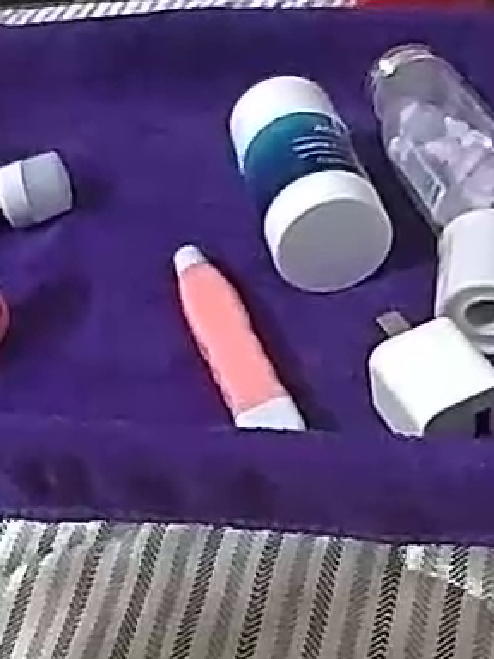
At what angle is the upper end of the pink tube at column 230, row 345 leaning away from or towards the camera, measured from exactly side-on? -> away from the camera by 45 deg
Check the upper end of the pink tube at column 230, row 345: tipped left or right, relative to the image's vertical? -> left
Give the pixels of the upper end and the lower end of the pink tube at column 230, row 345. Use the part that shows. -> column 181, row 247 and column 280, row 442
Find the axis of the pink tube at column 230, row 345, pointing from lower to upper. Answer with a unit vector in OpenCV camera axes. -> [-0.33, -0.62, 0.71]
